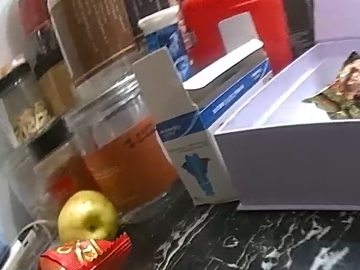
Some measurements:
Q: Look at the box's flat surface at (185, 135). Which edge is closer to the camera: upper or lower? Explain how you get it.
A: Normal (right, down, forward): x=-0.49, y=0.49, z=-0.72
Result: the upper edge
